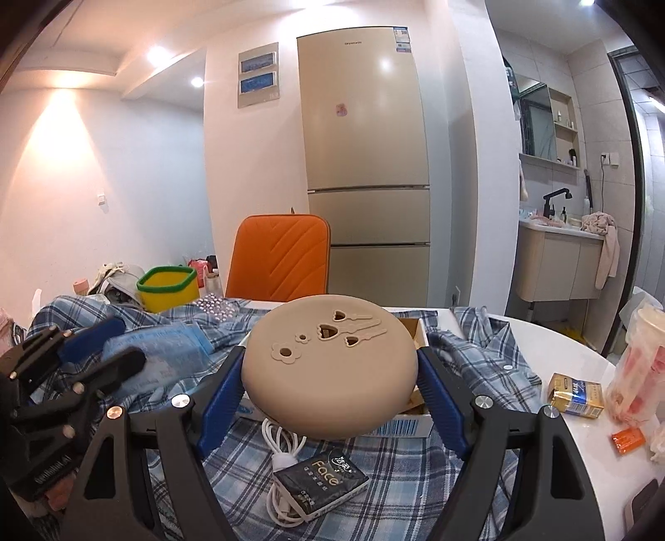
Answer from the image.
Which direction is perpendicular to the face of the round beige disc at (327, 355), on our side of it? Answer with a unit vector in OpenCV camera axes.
[-0.01, -0.83, -0.55]

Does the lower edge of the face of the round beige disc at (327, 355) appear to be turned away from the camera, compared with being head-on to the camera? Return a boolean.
false

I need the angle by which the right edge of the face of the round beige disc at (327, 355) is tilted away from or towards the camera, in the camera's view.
towards by 2 degrees

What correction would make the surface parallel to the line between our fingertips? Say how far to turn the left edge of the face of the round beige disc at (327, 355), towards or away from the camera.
turn it towards the camera by 1 degree

